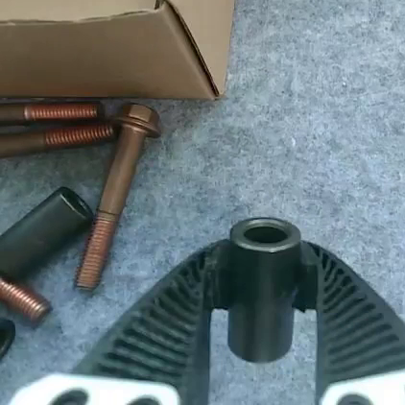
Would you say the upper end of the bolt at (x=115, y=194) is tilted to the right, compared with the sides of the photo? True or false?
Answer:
true
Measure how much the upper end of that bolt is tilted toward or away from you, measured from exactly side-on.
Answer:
3 degrees away
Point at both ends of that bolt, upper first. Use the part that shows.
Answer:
(x=143, y=105) and (x=85, y=289)
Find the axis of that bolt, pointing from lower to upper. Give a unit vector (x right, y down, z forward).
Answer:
(0.25, -0.97, 0.08)
